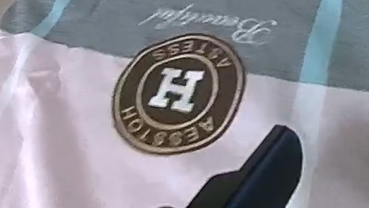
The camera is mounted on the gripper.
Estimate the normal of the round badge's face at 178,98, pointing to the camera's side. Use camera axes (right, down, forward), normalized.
x=-0.30, y=-0.62, z=-0.72
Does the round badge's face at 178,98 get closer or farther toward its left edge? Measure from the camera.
Farther.
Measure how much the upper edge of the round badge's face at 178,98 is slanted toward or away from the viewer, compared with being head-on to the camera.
Away from the viewer by 41°.
